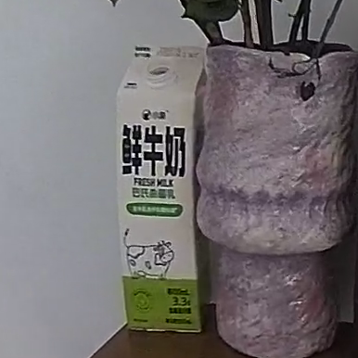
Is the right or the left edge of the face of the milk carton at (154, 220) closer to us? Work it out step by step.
Normal (right, down, forward): (-0.23, 0.22, -0.95)
Result: the right edge
